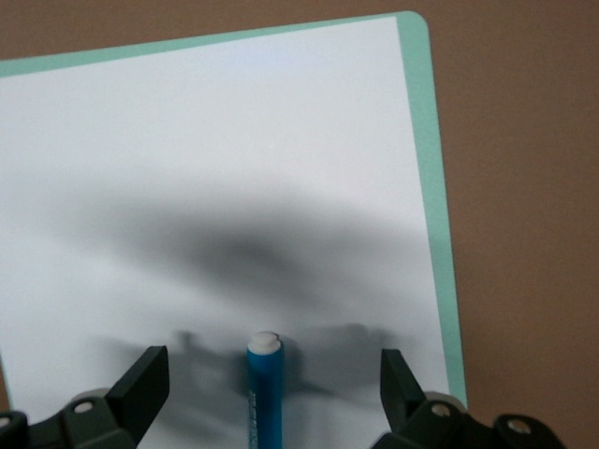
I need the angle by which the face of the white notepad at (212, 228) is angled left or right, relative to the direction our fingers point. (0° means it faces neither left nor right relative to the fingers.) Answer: right by 2 degrees
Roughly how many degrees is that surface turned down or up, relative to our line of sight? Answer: down by 5 degrees
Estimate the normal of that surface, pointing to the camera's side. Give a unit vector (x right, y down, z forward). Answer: x=0.03, y=0.07, z=-1.00
